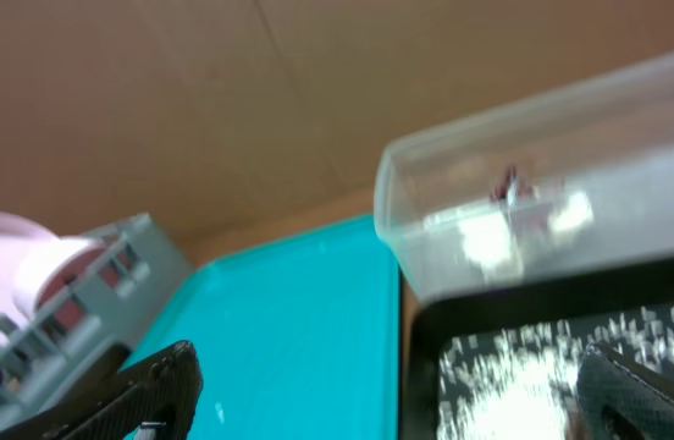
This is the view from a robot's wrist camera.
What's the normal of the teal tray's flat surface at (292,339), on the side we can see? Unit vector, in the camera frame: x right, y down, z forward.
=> (-0.39, -0.82, -0.43)
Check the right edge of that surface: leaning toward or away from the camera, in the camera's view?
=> Toward.
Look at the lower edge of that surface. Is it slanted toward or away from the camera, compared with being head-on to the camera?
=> Toward.
